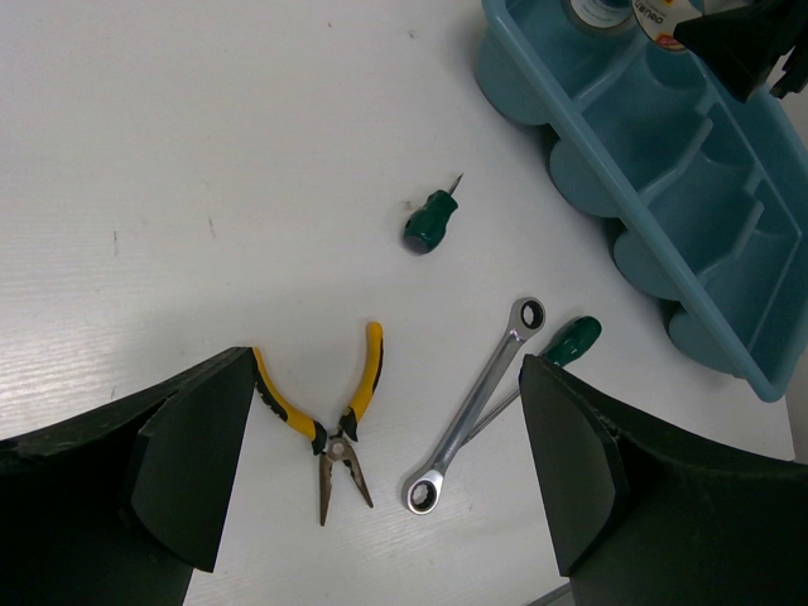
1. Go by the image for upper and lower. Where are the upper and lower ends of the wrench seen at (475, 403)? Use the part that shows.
(537, 300) and (410, 510)
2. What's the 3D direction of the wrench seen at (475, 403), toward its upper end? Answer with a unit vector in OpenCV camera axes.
x=0.55, y=-0.76, z=0.36
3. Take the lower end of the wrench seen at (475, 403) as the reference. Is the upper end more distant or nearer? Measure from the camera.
More distant
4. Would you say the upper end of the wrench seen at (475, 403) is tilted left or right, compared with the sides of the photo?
Right
